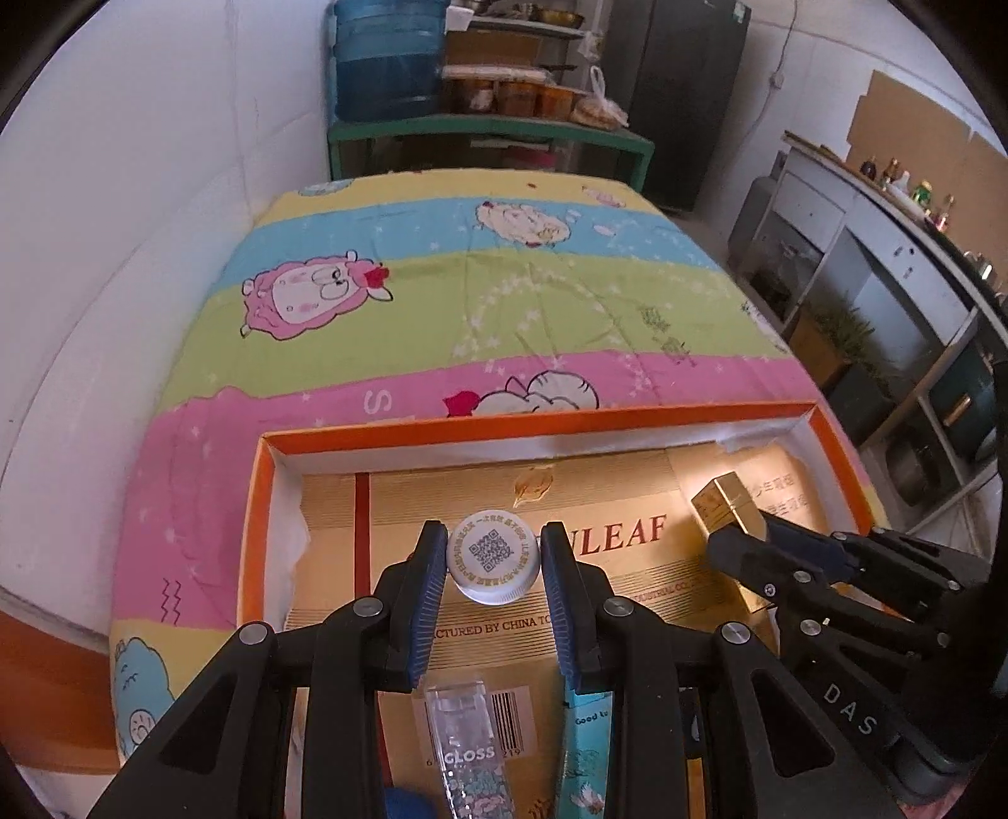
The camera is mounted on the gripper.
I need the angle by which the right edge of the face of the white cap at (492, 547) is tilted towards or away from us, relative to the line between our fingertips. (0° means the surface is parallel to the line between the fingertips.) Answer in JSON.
{"direction": "towards", "degrees": 1}
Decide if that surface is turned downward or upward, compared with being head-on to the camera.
up
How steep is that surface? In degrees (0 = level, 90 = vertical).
7°
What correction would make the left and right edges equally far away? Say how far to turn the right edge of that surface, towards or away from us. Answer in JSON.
{"turn": "away", "degrees": 1}
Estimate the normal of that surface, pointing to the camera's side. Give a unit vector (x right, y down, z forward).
[0.00, -0.68, -0.73]
